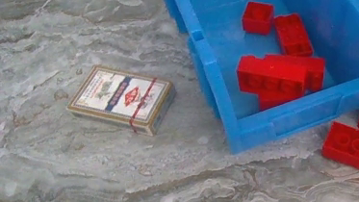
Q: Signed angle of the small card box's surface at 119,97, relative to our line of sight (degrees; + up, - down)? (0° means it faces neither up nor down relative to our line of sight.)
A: 39
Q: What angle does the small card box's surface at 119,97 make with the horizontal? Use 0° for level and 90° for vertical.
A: 1°
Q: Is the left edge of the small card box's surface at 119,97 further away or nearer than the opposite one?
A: further away
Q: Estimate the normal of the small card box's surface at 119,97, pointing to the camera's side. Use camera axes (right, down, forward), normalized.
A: x=-0.23, y=-0.59, z=-0.77
